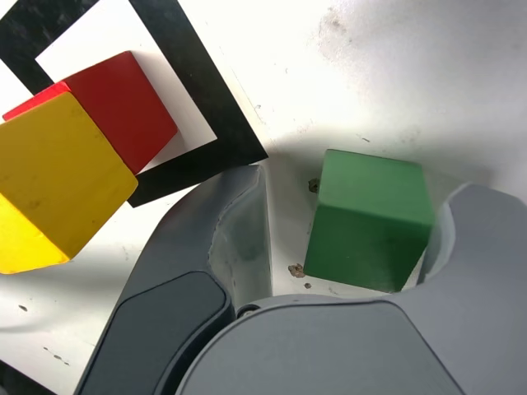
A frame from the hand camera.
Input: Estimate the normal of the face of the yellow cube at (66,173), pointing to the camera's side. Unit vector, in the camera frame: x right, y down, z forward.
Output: [0.88, -0.20, -0.42]
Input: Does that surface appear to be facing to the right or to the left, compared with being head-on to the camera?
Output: Right.
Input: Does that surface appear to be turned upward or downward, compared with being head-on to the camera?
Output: Up.
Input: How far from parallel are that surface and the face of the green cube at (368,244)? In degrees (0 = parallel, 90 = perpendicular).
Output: 90°.
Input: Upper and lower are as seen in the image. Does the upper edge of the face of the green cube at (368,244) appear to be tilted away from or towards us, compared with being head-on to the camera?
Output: Towards.
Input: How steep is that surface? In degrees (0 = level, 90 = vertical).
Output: 3°.
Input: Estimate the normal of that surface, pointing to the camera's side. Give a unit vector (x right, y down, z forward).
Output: [-0.25, 0.57, -0.79]
